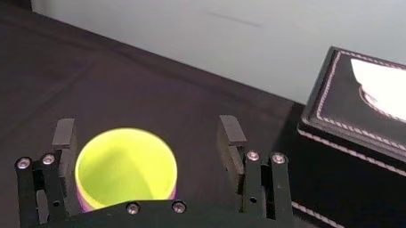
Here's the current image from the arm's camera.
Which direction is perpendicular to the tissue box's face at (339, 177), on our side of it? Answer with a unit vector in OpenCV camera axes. x=-0.45, y=0.57, z=-0.69
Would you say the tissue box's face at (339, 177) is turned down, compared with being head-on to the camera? yes
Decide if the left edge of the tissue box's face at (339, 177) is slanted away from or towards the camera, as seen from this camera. away
